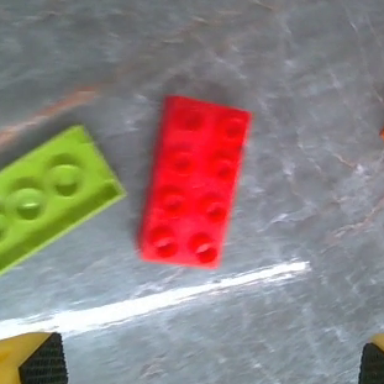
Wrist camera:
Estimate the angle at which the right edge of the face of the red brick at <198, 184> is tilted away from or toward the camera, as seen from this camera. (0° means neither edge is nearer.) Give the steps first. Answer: Normal (right, down, forward): [0.18, 0.18, -0.97]
Result: 11° away
